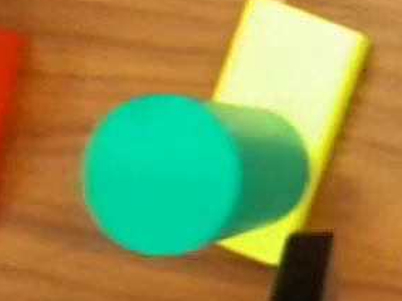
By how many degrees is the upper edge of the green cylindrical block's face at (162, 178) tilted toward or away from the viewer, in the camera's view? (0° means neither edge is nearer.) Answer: away by 3°
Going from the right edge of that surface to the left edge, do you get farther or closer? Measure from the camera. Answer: farther
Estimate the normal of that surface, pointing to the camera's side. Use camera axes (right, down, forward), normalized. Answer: (-0.34, -0.08, -0.94)
